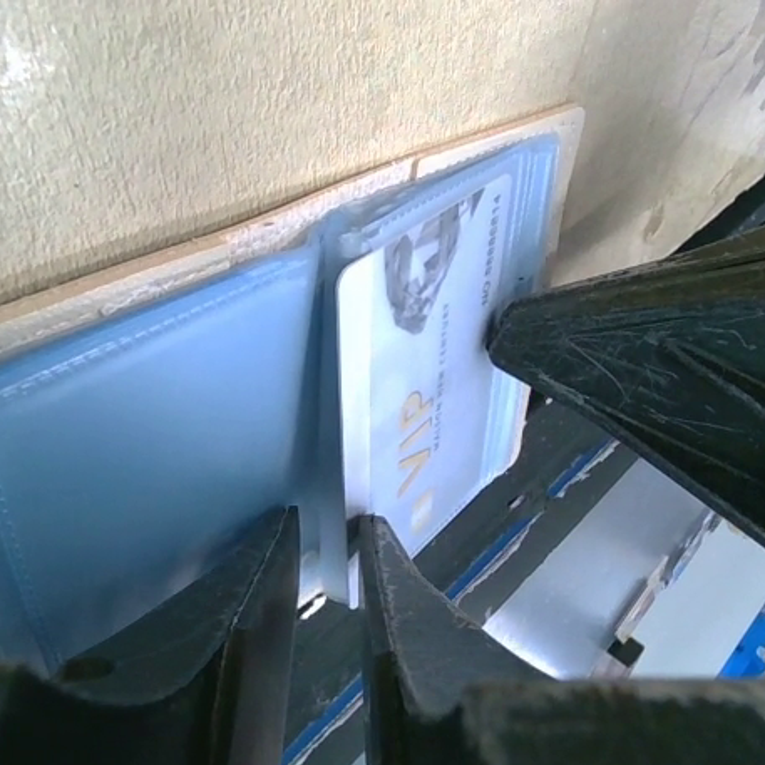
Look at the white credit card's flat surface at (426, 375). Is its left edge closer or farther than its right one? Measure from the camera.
Closer.
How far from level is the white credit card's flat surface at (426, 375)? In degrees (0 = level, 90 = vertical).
3 deg.
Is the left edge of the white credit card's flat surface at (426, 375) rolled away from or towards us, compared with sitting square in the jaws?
Towards.
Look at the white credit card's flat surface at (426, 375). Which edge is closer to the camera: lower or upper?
Upper.
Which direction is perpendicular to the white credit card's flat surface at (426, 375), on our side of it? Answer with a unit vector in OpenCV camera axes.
[0.76, 0.39, -0.53]
